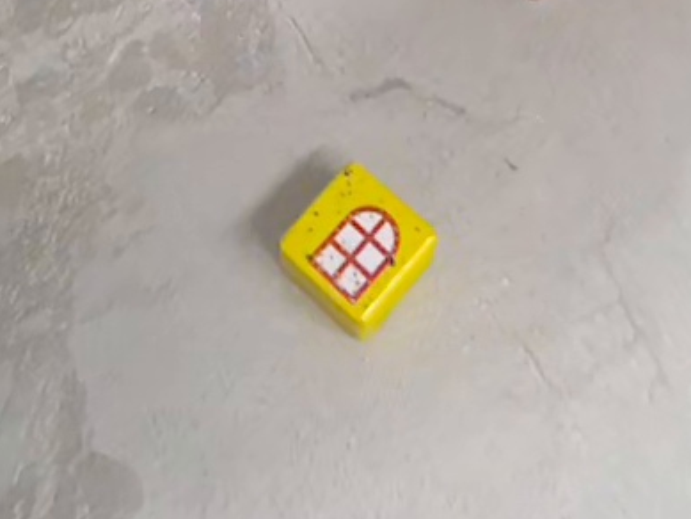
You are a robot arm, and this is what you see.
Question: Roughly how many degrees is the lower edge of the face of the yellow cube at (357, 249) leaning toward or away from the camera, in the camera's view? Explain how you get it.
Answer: Normal (right, down, forward): [-0.01, -0.28, -0.96]
Result: 16° toward the camera

